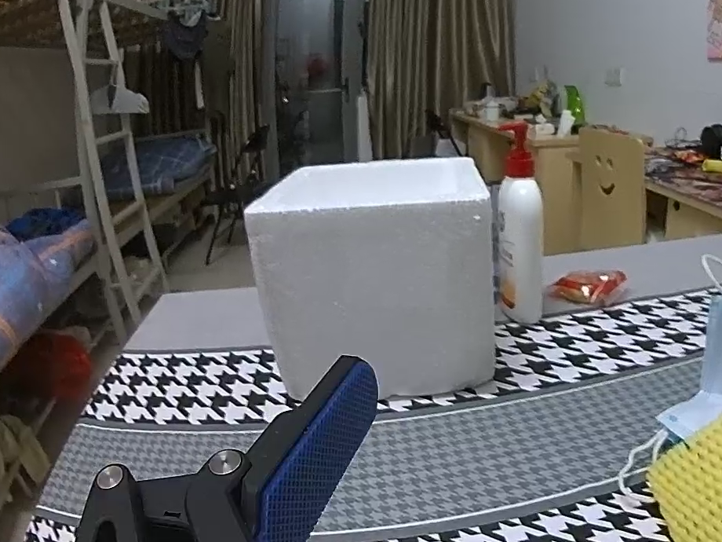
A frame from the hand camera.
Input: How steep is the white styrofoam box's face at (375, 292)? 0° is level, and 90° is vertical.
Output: 88 degrees
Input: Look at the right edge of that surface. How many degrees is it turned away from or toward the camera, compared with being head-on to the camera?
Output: Toward by 5 degrees
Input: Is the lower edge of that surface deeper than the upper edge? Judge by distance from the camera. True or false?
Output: True
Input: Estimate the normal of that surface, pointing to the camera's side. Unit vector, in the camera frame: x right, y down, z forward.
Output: x=-0.12, y=0.41, z=-0.91
